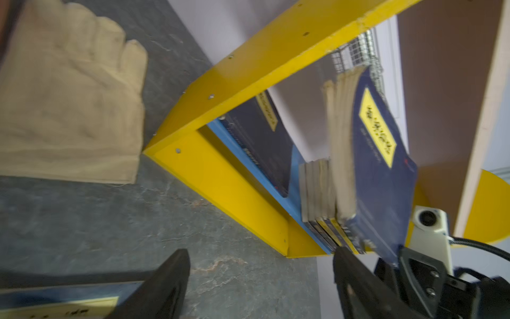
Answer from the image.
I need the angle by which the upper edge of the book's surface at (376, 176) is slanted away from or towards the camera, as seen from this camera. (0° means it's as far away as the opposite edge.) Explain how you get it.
Normal (right, down, forward): x=0.56, y=-0.05, z=-0.82
Result: 1 degree away from the camera
